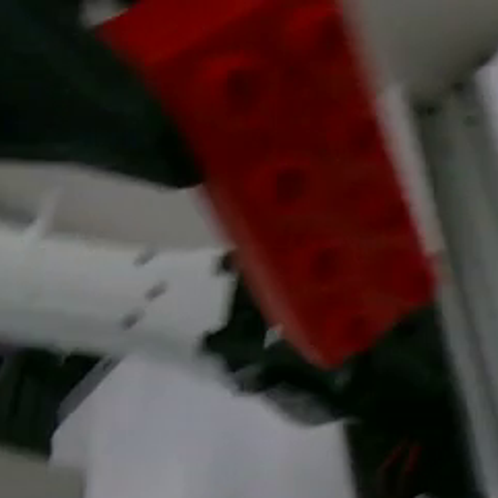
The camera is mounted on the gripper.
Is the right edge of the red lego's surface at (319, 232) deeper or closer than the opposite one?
deeper
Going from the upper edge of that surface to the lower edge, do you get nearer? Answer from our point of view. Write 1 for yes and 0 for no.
0
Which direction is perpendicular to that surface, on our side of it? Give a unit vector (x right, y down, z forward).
[0.15, 0.55, -0.82]
